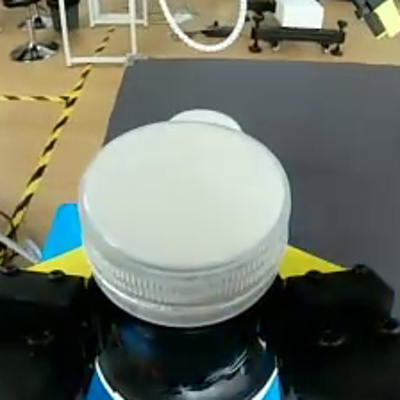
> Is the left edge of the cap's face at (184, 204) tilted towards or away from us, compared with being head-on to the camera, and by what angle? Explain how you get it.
Normal (right, down, forward): (0.01, -0.55, -0.83)
Result: 2 degrees away from us
